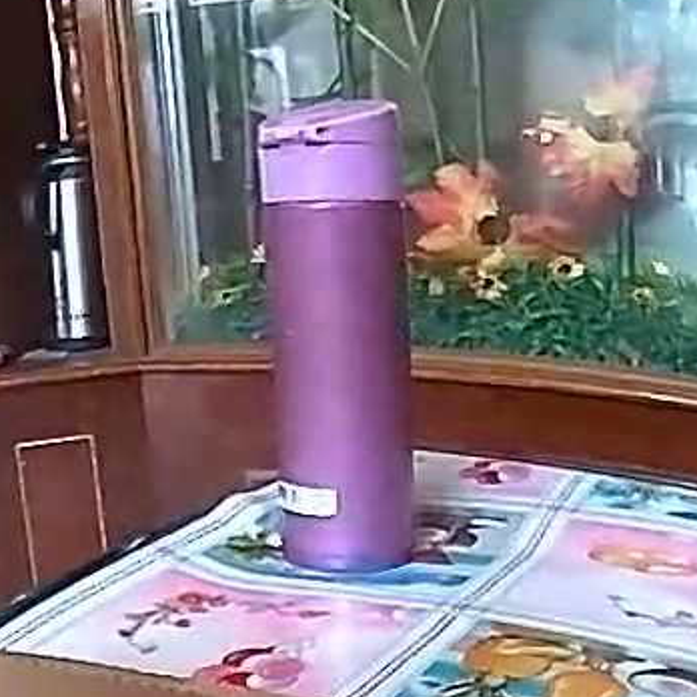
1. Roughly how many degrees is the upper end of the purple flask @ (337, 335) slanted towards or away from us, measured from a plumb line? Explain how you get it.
Ends: upper (315, 101); lower (354, 573)
Axis, lower to upper (right, down, forward): (-0.05, -0.99, -0.11)
Up: (-0.02, -0.99, -0.11)
Result: 0°.
